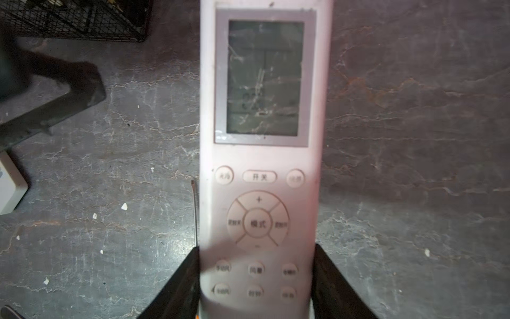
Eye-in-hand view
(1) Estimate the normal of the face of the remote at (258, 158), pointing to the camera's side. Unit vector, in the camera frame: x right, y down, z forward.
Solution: x=-0.01, y=0.12, z=-0.99
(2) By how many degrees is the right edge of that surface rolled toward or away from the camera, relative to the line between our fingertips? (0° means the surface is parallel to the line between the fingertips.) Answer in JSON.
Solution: {"direction": "toward", "degrees": 2}
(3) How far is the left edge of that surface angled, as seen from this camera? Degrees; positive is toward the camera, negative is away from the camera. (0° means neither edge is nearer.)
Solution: 1
